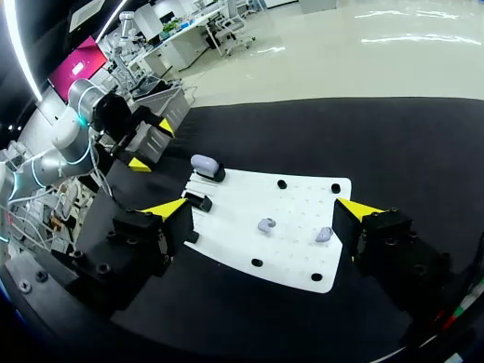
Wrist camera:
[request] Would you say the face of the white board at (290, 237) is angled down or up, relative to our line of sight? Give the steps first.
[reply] Normal (right, down, forward): [-0.46, -0.46, -0.76]
Result: Up
